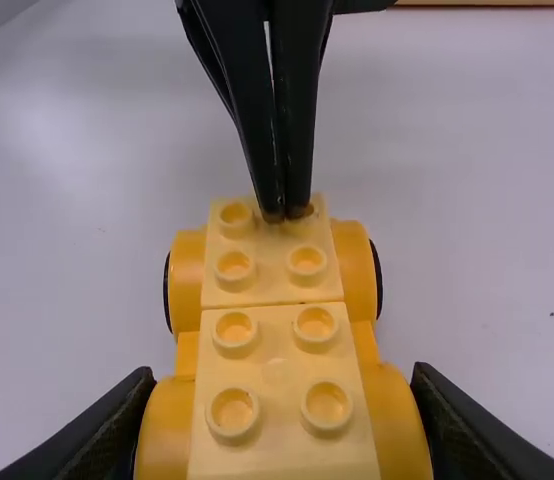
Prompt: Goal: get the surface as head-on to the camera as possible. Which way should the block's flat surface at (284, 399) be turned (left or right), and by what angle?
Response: turn it right by 1 degree

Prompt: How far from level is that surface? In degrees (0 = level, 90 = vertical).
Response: 1 degree

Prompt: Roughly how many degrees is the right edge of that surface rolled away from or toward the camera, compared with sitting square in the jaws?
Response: 0 degrees

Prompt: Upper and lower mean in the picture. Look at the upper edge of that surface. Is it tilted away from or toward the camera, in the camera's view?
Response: away

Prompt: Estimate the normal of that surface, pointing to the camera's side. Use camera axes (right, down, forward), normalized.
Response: (-0.03, -0.68, -0.73)

